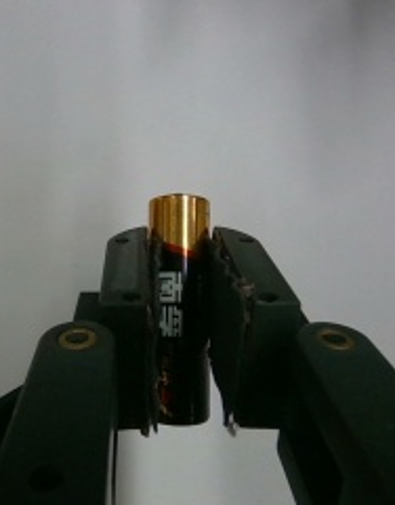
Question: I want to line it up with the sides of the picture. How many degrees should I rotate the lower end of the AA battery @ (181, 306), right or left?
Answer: 0°

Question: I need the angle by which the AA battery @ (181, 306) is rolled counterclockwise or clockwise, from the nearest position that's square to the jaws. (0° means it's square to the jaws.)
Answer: 1° clockwise

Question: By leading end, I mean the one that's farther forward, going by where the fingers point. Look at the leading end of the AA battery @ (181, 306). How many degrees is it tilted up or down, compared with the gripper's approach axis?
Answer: 61° up

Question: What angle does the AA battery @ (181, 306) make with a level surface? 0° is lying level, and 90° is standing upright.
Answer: 3°

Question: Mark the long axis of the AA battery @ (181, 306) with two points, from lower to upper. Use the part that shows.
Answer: (181, 424) and (180, 194)

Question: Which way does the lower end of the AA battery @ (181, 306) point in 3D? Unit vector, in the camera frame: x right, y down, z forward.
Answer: (0.01, 0.98, -0.19)

